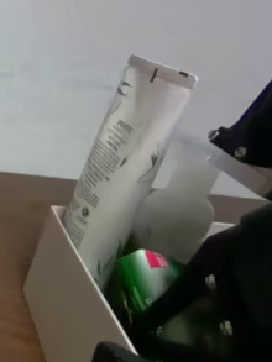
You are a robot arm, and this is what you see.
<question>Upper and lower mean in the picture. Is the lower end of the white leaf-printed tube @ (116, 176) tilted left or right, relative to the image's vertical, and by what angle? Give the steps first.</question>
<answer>Ends: lower (78, 279); upper (160, 59)
Result: left by 21 deg</answer>
